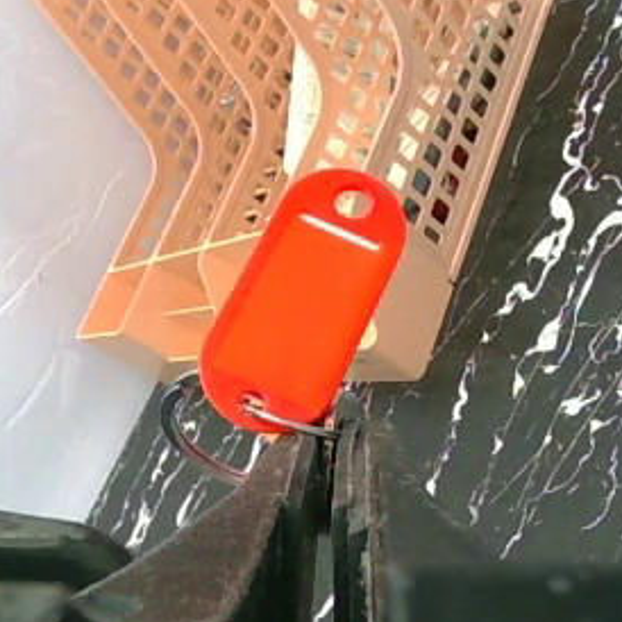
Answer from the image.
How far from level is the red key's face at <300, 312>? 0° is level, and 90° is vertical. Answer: 51 degrees
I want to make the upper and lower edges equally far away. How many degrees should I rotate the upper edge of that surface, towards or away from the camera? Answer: turn it towards the camera by 21 degrees
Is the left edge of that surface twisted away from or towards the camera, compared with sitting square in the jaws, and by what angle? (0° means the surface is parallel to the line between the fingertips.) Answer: towards by 2 degrees
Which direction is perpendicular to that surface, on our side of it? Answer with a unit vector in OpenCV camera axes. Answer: (-0.01, -0.36, -0.93)
